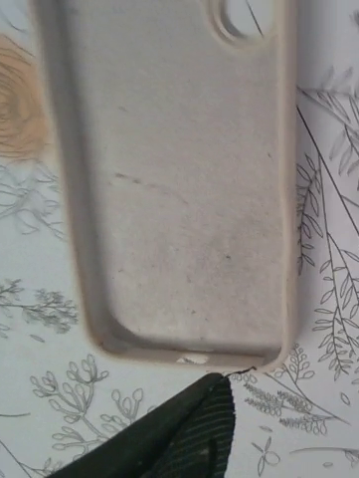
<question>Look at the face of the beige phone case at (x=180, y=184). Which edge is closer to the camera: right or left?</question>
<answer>The right edge.</answer>
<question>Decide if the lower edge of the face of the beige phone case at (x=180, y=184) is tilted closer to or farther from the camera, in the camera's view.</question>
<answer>Farther from the camera.</answer>
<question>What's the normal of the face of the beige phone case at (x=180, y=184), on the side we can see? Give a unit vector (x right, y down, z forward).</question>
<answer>[-0.46, 0.28, -0.84]</answer>
